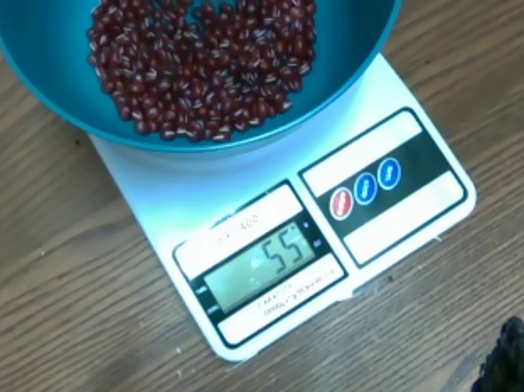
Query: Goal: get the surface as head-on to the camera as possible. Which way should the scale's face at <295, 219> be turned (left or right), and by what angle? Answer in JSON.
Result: {"turn": "left", "degrees": 7}
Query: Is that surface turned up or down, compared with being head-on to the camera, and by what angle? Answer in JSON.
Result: {"direction": "up", "degrees": 5}
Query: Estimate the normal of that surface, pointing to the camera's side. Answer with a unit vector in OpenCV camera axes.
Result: [0.06, -0.13, -0.99]
